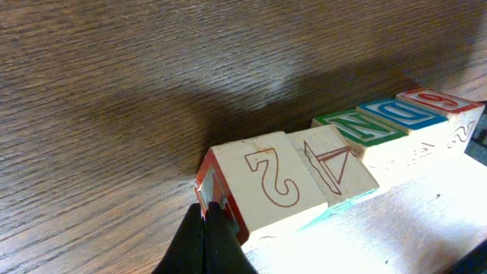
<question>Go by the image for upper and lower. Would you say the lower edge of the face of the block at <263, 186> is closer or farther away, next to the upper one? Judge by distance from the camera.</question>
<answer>closer</answer>
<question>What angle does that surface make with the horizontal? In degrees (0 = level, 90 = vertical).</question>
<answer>63 deg</answer>
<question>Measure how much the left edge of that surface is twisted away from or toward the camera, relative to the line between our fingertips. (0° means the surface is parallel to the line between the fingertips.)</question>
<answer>toward by 8 deg</answer>
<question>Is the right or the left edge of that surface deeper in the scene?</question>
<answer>right</answer>
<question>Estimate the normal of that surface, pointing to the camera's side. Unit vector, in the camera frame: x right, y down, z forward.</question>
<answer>(0.25, -0.57, -0.78)</answer>
